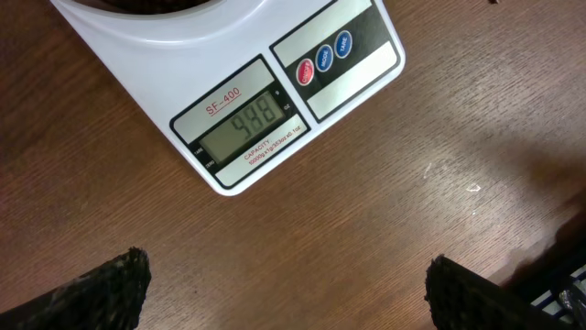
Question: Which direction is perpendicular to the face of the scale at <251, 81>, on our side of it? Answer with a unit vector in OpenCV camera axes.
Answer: (0.22, 0.29, -0.93)

